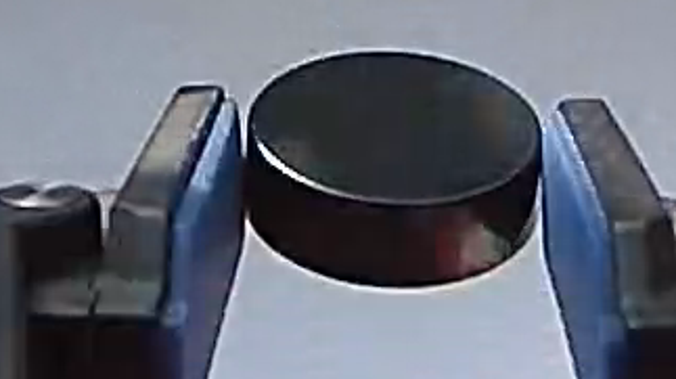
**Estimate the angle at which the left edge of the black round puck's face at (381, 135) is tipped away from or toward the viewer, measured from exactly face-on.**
Toward by 2 degrees.

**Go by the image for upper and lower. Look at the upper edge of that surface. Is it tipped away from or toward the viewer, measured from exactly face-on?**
Away.

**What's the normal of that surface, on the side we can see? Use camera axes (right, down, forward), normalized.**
(0.01, -0.79, -0.61)

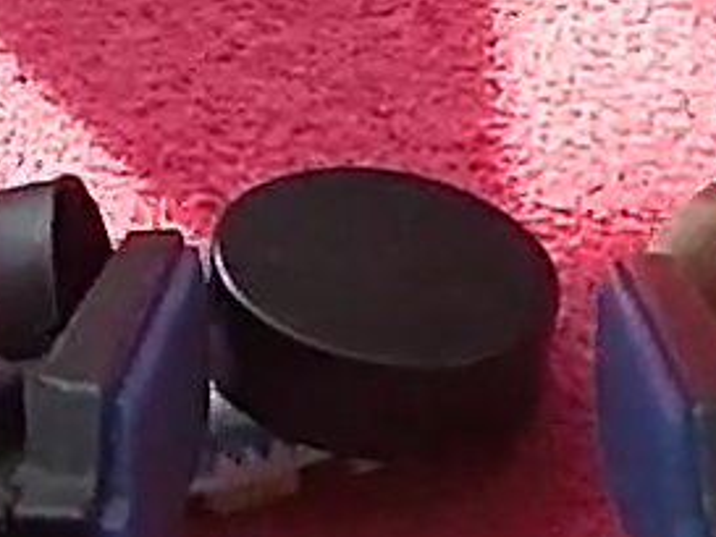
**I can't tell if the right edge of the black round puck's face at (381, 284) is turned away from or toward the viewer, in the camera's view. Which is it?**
Away.

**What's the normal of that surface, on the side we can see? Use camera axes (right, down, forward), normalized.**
(0.23, -0.79, -0.57)

